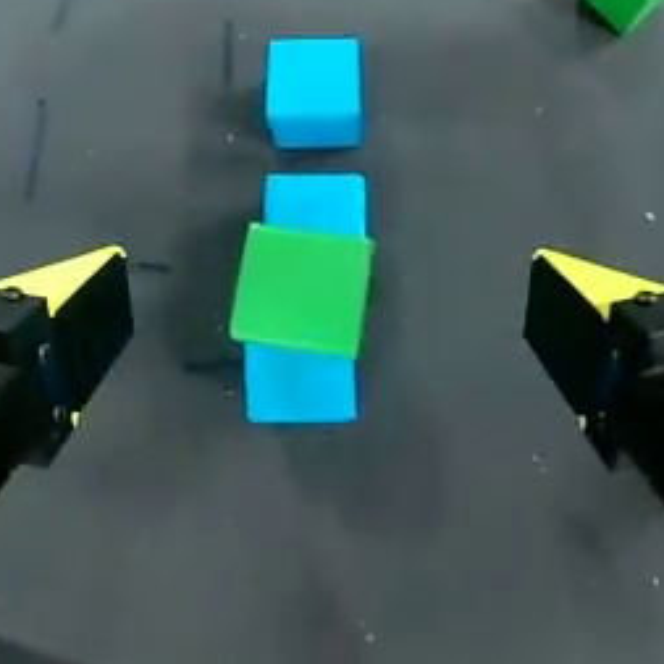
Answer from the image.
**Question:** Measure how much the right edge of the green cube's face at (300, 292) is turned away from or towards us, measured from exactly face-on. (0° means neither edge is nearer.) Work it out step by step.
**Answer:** Normal (right, down, forward): x=-0.05, y=-0.02, z=-1.00
Result: 6 degrees towards us

